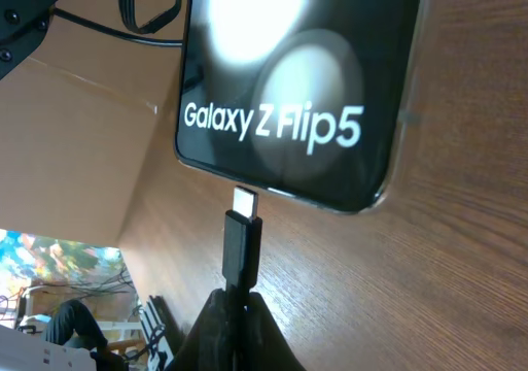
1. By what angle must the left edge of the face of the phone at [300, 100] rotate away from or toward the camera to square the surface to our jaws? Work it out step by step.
Normal (right, down, forward): (-0.70, -0.03, -0.71)
Line between the fingertips: (1.00, 0.01, 0.06)
Result: Turn it 48° toward the camera
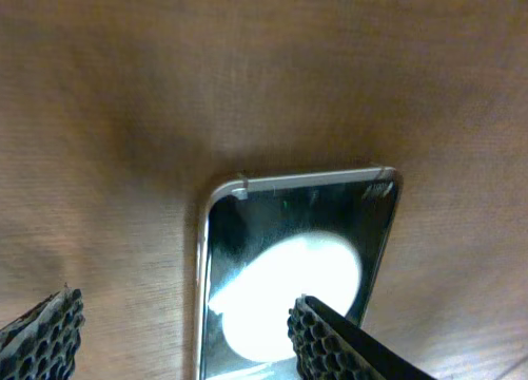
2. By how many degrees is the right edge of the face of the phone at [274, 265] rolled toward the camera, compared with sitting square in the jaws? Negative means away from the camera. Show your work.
Normal (right, down, forward): (0.45, 0.37, -0.81)
Line between the fingertips: (0.98, 0.01, 0.20)
Result: -16
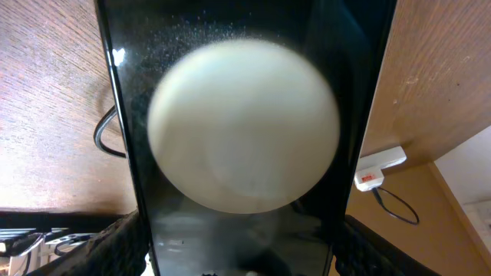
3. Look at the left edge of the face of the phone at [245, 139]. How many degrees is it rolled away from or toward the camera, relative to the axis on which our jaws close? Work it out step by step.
Normal (right, down, forward): (0.00, 0.43, -0.90)
Line between the fingertips: (1.00, 0.01, 0.00)
Result: 0°
